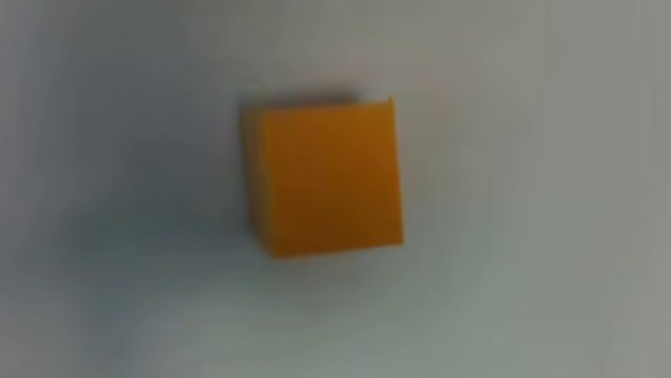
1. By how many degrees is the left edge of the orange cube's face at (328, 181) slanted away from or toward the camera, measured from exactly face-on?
10 deg toward.
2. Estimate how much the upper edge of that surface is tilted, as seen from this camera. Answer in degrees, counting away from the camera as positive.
2
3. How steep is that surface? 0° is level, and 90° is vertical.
3 deg.
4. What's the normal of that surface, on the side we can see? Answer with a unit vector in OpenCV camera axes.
[0.18, -0.02, -0.98]
